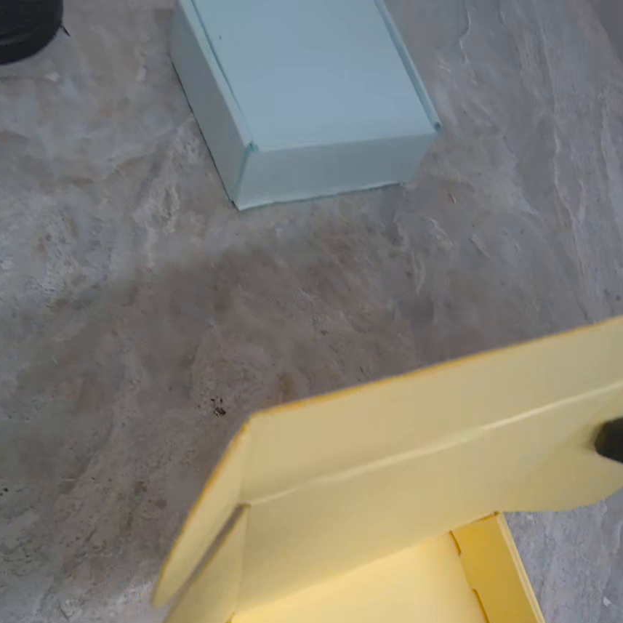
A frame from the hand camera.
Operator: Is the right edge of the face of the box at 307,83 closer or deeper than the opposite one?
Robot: deeper
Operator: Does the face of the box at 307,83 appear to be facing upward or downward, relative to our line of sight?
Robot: up
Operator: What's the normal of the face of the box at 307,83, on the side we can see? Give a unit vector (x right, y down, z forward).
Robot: [0.41, -0.47, -0.78]
